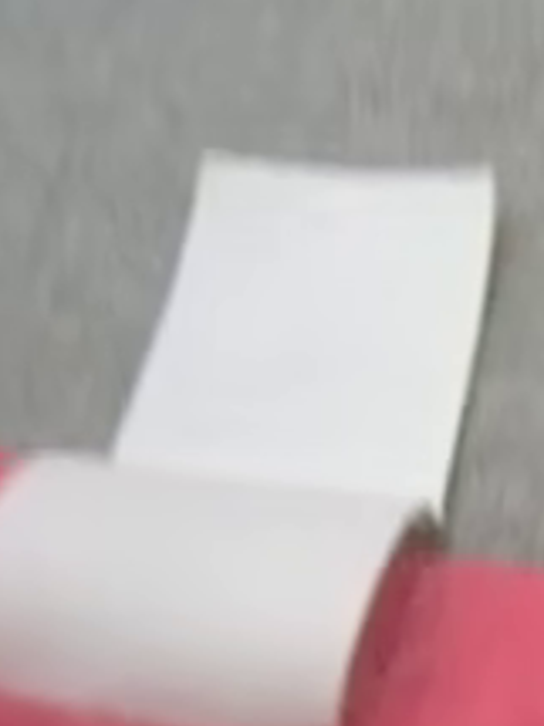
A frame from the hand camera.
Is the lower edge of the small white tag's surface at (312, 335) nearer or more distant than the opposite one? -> Nearer.
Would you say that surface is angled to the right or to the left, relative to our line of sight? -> Left.
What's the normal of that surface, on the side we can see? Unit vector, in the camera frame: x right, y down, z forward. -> x=-0.22, y=-0.61, z=-0.76
